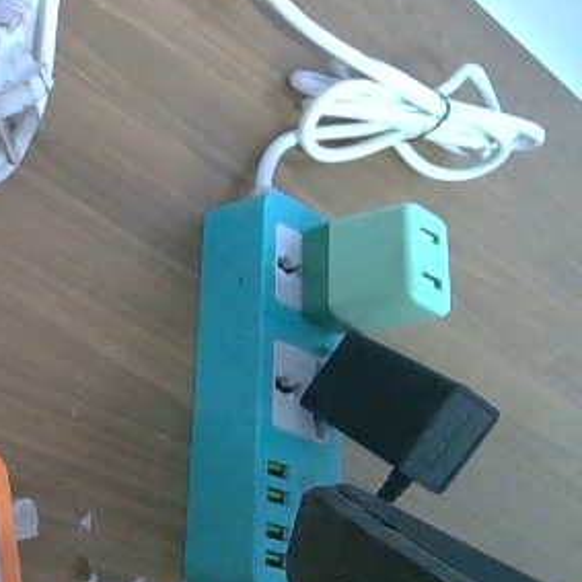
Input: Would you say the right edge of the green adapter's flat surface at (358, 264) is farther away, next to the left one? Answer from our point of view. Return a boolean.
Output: false
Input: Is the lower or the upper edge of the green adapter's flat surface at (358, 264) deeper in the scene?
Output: upper
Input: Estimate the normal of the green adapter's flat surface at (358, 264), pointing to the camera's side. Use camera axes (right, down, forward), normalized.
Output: (-0.59, -0.30, -0.75)
